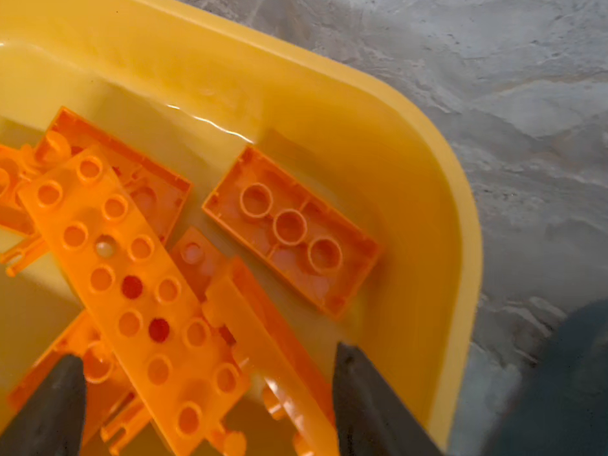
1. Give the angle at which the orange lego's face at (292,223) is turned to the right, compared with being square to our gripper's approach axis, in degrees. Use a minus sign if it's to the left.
-12
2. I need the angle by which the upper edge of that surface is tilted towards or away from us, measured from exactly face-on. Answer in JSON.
{"direction": "away", "degrees": 6}
